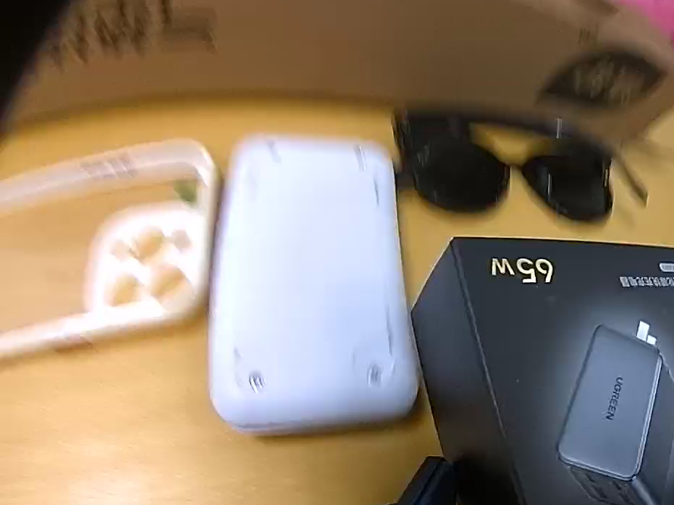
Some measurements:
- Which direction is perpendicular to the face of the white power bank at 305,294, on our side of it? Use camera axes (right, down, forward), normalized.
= (0.11, -0.54, -0.84)
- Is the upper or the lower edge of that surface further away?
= the upper edge
